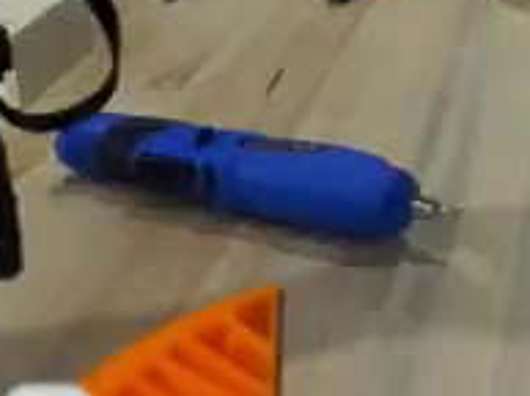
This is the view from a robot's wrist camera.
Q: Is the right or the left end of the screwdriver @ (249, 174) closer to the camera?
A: Right.
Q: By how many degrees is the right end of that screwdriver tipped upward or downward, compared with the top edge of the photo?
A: Down by 12 deg.
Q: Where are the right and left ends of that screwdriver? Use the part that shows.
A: (439, 215) and (57, 133)
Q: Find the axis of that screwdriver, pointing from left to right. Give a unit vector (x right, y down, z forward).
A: (0.90, 0.20, -0.39)
